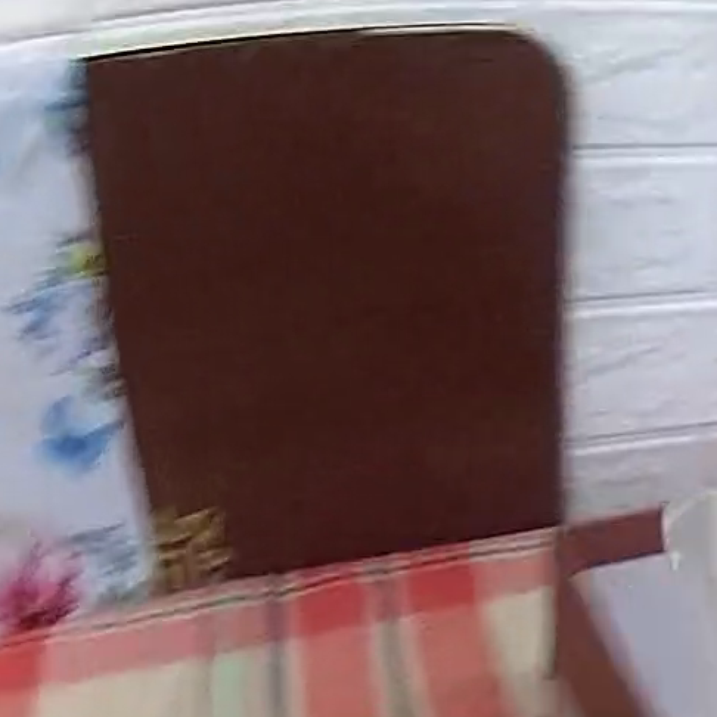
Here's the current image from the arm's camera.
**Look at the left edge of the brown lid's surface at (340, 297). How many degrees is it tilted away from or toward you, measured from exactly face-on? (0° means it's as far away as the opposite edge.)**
toward by 5 deg

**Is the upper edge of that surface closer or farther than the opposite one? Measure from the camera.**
closer

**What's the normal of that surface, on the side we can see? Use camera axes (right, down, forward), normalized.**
x=0.10, y=0.32, z=-0.94

